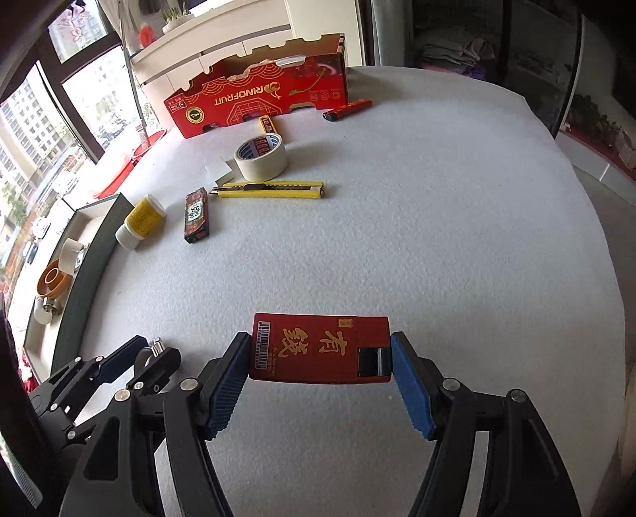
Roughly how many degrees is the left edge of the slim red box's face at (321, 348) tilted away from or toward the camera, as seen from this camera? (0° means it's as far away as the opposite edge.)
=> 0°.
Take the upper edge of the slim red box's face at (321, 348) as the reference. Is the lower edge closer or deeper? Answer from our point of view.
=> Closer.
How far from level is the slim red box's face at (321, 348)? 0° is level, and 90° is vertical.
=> 9°.
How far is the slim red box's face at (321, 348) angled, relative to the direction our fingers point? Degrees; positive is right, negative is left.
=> -1
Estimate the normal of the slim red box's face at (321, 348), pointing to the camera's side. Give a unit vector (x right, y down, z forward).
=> x=-0.02, y=-0.54, z=-0.84
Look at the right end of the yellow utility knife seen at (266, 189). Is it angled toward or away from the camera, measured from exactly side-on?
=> Toward the camera.
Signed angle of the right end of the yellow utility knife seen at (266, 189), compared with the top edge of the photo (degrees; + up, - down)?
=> 1
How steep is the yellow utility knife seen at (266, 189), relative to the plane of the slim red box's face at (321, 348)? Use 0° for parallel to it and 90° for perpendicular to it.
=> 8°.
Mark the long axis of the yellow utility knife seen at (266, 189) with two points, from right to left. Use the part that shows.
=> (323, 190) and (209, 192)
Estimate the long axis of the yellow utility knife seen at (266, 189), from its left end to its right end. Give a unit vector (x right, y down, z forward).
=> x=0.96, y=0.11, z=-0.26
